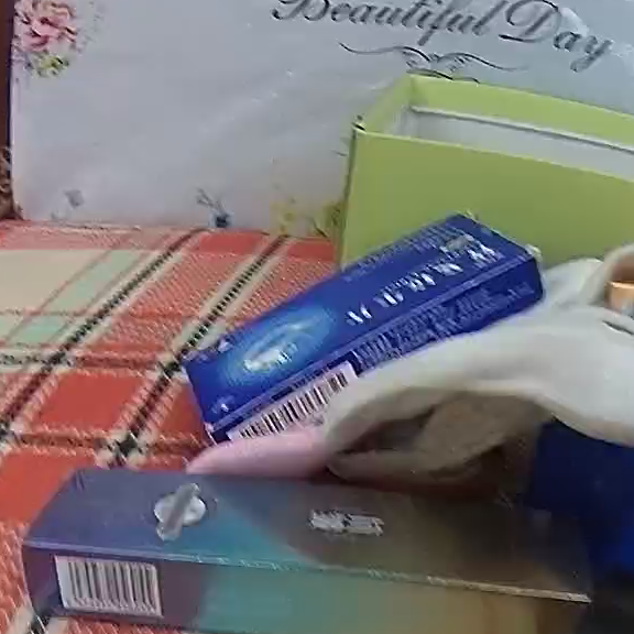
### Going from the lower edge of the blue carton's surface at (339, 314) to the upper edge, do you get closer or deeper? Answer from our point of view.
Deeper.

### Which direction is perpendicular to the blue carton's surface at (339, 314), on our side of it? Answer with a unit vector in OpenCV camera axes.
x=-0.40, y=-0.81, z=-0.44

